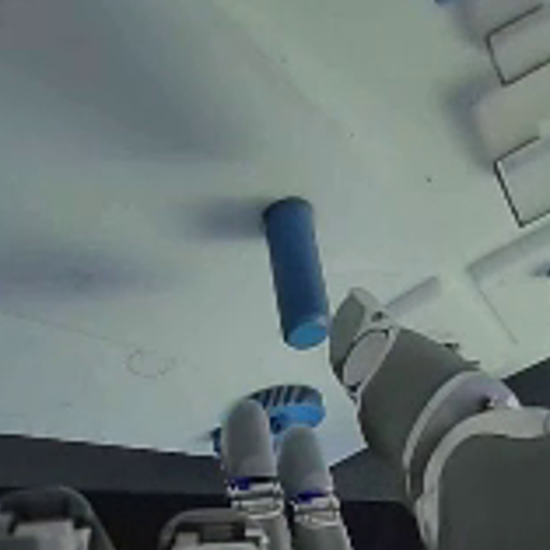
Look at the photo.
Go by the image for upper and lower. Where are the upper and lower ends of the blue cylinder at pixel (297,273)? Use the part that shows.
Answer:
(284,199) and (311,347)
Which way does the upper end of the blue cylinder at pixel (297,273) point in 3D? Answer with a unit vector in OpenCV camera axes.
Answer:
(-0.16, -0.80, 0.57)
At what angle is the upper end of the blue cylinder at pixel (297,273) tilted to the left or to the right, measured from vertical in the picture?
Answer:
to the left by 10 degrees
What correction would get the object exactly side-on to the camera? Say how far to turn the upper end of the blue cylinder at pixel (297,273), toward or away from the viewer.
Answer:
turn it toward the viewer by 35 degrees
